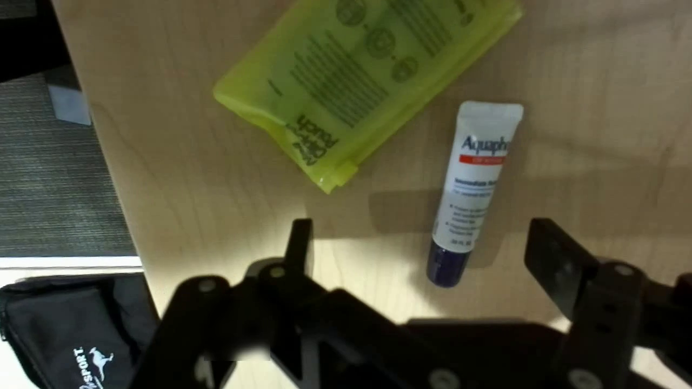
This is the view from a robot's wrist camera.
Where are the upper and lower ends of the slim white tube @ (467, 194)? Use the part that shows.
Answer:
(495, 99) and (439, 286)
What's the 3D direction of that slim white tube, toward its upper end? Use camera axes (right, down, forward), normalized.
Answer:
[0.15, -0.91, -0.40]
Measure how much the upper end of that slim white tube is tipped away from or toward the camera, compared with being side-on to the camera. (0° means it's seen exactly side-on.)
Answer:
toward the camera by 21 degrees
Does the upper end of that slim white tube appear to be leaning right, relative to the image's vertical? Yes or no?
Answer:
yes
